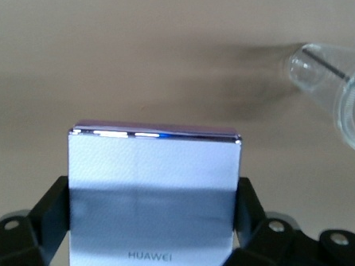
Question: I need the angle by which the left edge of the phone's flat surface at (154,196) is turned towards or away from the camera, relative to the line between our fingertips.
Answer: away by 2 degrees

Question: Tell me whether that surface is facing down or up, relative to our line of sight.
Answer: down

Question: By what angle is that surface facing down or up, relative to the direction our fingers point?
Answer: down by 1 degree

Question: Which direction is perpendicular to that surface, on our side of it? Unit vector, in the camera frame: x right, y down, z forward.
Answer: [-0.02, 0.31, -0.95]

